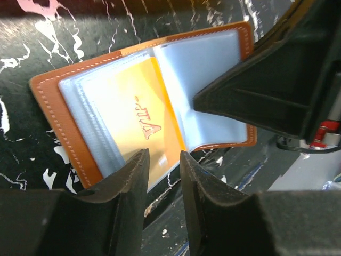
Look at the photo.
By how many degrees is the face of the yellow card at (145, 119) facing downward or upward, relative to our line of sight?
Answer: 5 deg downward
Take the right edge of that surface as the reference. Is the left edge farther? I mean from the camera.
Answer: no
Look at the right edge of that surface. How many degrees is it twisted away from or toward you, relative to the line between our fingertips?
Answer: 37 deg away from me
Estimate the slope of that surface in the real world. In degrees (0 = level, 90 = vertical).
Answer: 5 deg
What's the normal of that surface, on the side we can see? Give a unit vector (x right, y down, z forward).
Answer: [0.62, 0.11, -0.77]
